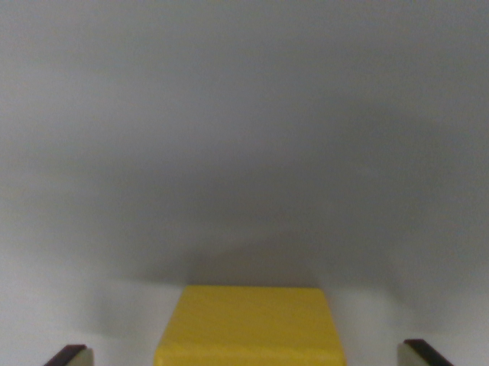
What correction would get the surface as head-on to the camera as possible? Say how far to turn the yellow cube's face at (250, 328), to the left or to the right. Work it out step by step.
Normal (right, down, forward): (0.02, -0.99, -0.12)
Result: turn it 4° to the left
